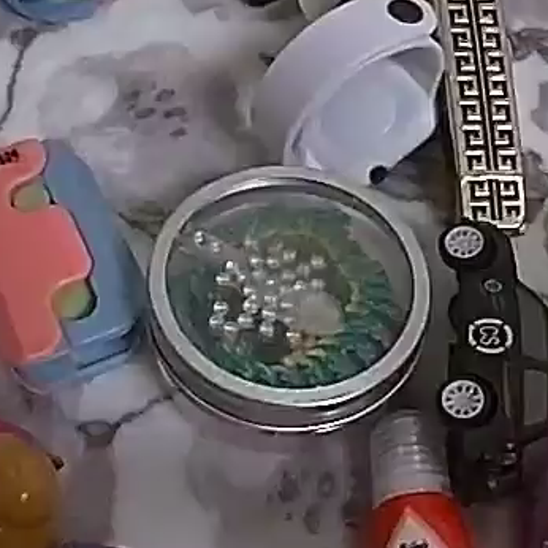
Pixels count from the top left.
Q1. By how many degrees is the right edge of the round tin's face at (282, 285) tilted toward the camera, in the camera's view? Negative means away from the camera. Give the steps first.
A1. Normal (right, down, forward): [-0.01, -0.53, -0.85]
Result: 0

